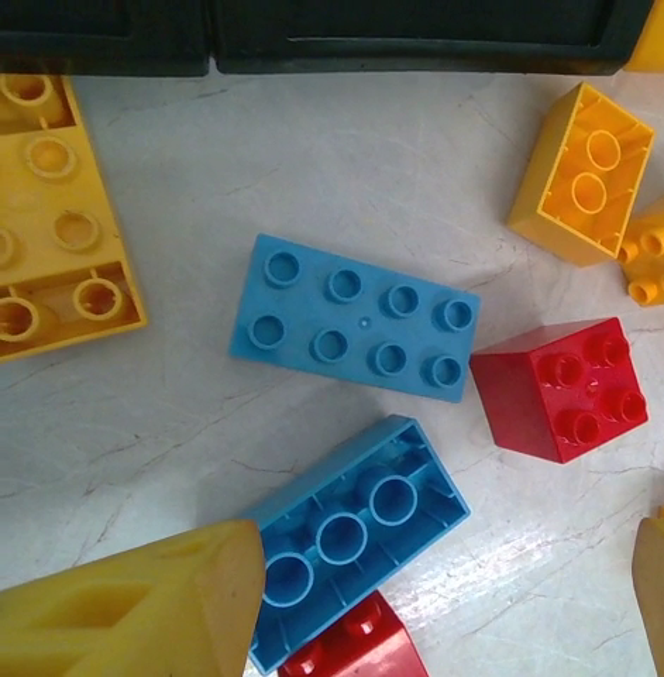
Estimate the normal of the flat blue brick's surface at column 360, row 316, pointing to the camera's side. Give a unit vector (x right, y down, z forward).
[0.19, -0.07, -0.98]
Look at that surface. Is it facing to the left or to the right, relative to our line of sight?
right
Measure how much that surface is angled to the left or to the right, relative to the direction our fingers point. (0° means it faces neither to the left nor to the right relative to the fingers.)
25 deg right
